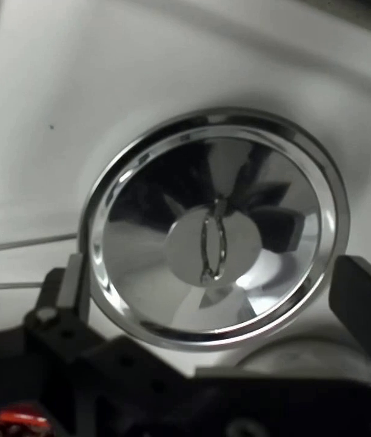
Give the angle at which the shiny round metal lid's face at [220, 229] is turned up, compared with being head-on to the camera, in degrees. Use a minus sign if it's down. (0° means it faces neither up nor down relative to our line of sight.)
-22
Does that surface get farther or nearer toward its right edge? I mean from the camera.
Farther.
